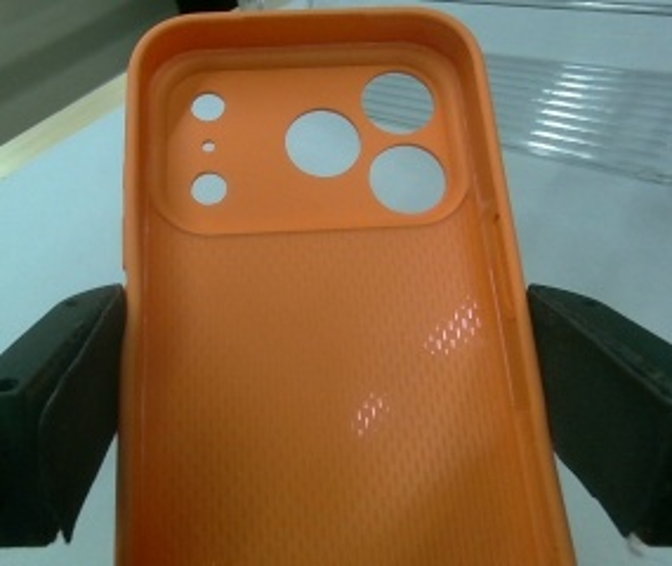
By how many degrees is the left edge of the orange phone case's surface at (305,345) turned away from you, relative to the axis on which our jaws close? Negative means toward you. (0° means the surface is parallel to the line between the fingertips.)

0

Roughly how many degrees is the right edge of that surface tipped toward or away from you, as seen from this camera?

away from me by 3°

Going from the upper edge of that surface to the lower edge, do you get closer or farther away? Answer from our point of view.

closer

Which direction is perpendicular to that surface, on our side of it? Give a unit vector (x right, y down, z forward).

x=0.12, y=-0.26, z=-0.96

